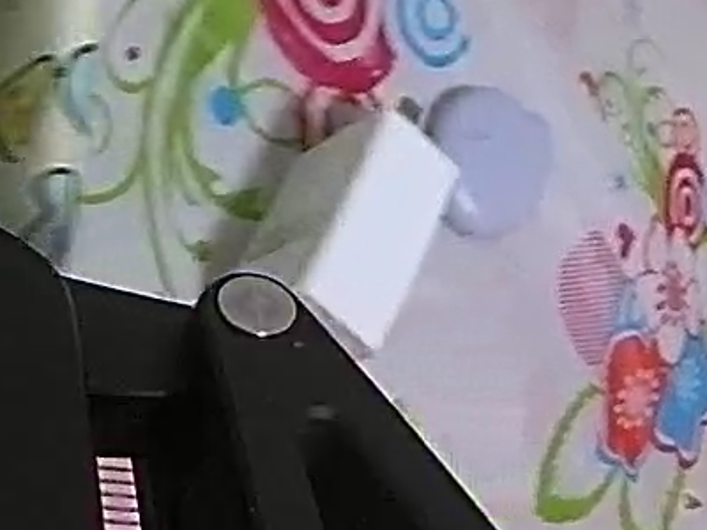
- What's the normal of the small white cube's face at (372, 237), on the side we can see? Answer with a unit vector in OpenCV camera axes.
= [0.64, -0.17, -0.75]
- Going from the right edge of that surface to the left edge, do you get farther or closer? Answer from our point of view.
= closer
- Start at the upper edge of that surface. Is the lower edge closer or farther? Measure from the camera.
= closer
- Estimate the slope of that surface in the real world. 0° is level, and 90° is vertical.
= 2 degrees
